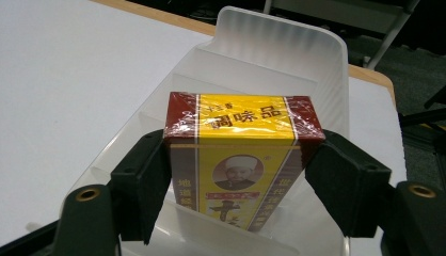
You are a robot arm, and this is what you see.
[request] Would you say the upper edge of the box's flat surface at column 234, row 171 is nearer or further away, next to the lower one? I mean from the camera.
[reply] Nearer
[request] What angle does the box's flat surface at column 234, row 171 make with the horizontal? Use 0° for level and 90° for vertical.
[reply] 88 degrees
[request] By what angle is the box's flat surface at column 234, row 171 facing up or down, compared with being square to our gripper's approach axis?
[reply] Down by 31 degrees
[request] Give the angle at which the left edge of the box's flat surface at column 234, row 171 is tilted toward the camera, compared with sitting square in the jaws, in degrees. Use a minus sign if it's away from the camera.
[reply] 2
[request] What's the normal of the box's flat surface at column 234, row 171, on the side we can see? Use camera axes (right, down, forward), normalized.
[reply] x=0.04, y=0.75, z=-0.66
